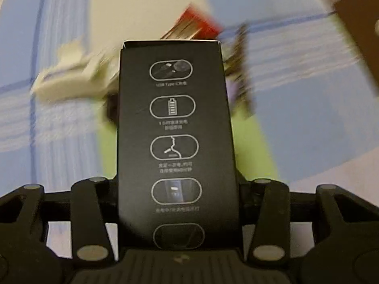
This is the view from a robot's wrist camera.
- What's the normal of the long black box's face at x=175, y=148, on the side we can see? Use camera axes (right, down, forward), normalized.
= [0.01, -0.25, -0.97]
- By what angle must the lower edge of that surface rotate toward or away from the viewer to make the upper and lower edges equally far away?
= Turn it away from the viewer by 13°.
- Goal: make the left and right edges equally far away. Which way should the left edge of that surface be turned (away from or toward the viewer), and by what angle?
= Turn it toward the viewer by 2°.
